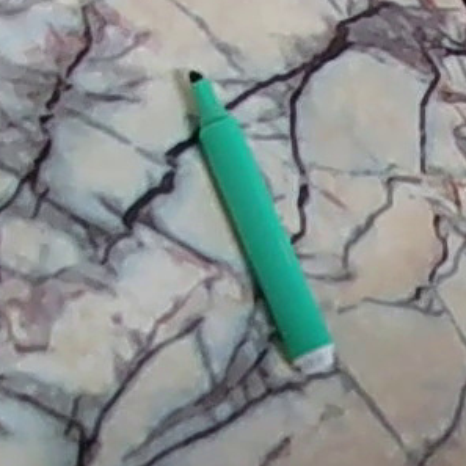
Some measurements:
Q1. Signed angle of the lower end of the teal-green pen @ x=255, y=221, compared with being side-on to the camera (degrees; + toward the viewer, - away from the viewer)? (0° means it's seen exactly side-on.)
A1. 17

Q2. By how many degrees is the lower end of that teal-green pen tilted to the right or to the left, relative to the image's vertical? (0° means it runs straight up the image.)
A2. 22 deg right

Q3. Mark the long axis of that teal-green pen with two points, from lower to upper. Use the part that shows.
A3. x=318, y=373 and x=194, y=71

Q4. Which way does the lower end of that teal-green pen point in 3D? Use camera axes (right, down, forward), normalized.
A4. x=0.37, y=0.89, z=-0.28

